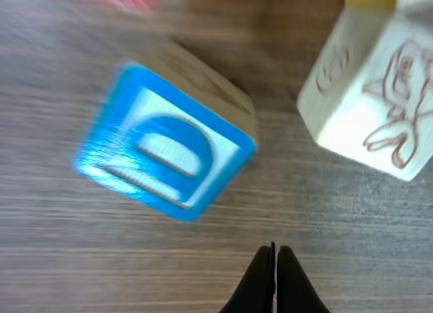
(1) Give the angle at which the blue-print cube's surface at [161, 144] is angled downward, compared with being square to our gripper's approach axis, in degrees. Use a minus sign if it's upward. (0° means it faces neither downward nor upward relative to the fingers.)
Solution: 5
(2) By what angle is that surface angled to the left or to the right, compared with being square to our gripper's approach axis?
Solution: 8 degrees right
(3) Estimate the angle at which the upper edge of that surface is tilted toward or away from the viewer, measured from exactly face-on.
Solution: 28 degrees toward
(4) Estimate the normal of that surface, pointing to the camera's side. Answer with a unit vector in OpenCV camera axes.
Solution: (-0.06, 0.49, -0.87)
